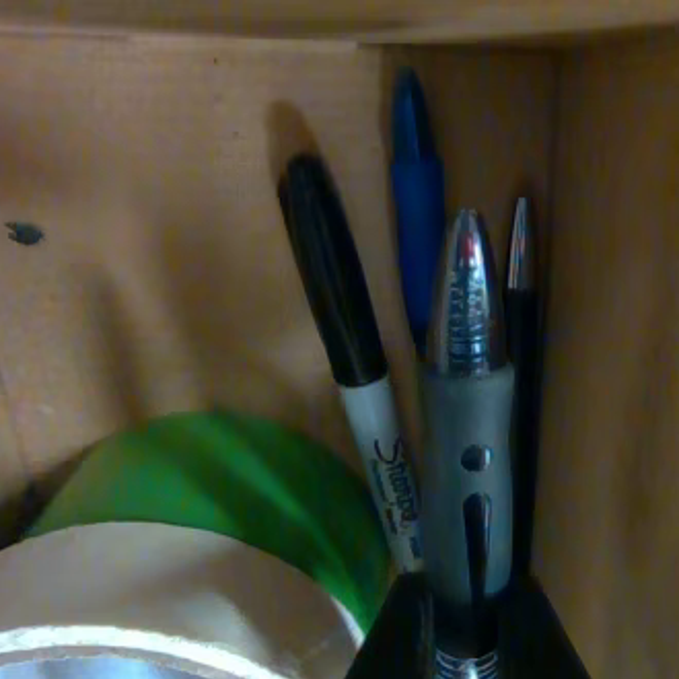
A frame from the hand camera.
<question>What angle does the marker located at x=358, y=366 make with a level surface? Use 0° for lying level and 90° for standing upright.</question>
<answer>8°</answer>
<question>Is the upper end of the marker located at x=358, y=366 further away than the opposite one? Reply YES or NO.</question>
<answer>NO</answer>
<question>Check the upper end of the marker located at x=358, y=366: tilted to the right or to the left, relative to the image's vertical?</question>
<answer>left</answer>
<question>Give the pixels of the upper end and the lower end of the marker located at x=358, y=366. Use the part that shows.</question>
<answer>x=299, y=154 and x=416, y=570</answer>
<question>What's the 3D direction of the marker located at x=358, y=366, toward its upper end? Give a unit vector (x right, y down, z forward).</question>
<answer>[-0.26, -0.94, -0.21]</answer>
